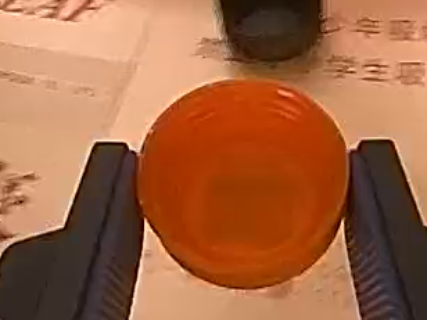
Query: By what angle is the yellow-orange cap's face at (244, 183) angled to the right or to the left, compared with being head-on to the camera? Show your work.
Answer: Normal (right, down, forward): (-0.20, -0.24, -0.95)
Result: 10° to the left
